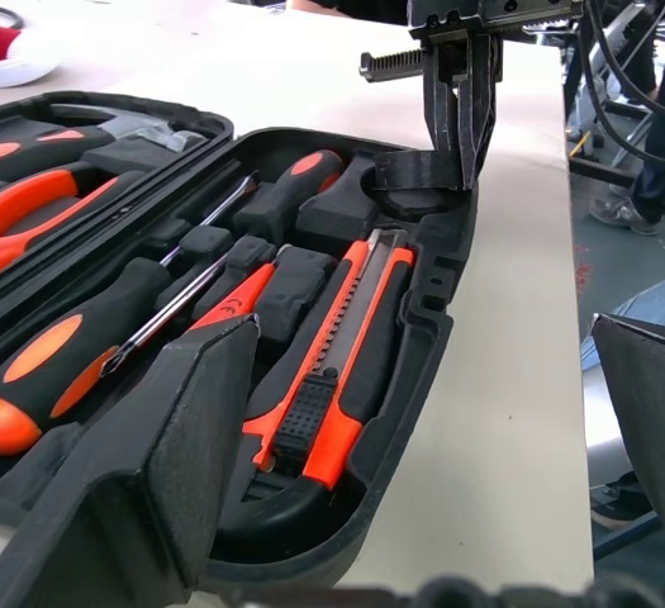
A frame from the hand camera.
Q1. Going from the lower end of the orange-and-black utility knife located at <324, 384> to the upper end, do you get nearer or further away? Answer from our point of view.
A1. further away

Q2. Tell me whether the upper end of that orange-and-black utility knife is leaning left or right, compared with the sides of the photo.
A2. right

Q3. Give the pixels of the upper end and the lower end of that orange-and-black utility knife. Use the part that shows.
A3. <395, 227> and <245, 561>

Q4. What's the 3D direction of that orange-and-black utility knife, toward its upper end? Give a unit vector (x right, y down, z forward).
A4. x=0.33, y=-0.64, z=0.70

